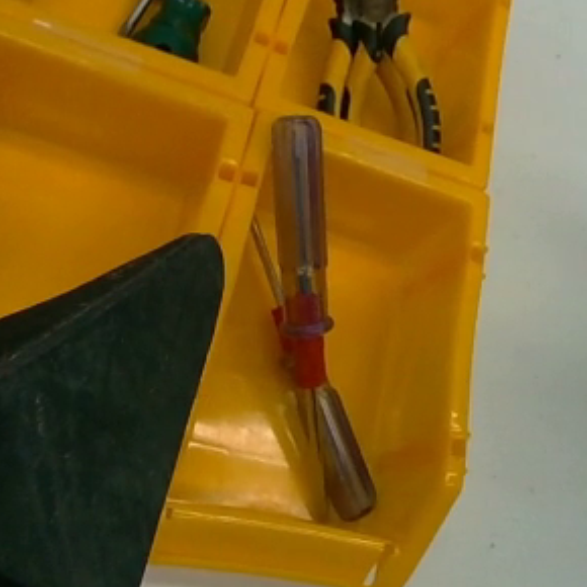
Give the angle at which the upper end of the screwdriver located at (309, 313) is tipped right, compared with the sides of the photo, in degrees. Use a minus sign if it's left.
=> -8
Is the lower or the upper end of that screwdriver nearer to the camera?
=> The upper end.
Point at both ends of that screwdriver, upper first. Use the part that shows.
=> (283, 117) and (338, 523)
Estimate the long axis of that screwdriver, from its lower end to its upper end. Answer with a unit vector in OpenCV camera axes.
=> [-0.14, -0.93, -0.33]
